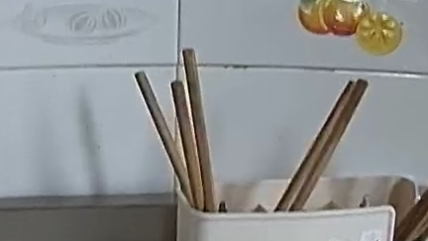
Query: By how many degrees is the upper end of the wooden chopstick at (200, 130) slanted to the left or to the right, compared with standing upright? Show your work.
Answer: Ends: upper (188, 48); lower (211, 211)
Axis, lower to upper (right, down, forward): [-0.13, -0.97, -0.21]
Up: [0.05, -0.97, -0.22]
Result: 10 degrees left
